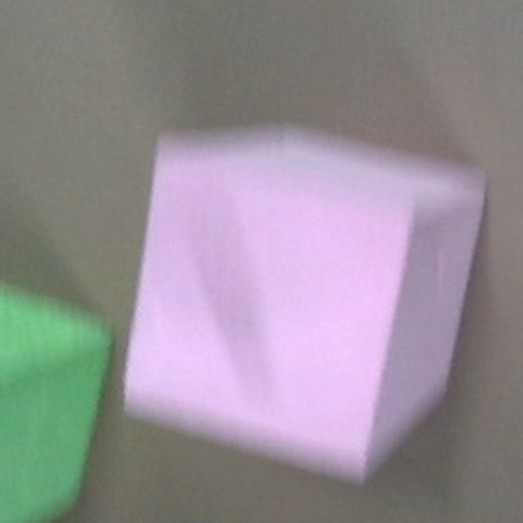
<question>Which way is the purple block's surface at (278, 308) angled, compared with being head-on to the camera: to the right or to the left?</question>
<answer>Left</answer>
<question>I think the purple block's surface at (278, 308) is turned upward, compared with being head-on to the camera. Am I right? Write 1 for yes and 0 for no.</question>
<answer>0</answer>
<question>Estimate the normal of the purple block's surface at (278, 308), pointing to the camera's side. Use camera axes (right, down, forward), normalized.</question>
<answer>[-0.46, 0.17, -0.87]</answer>
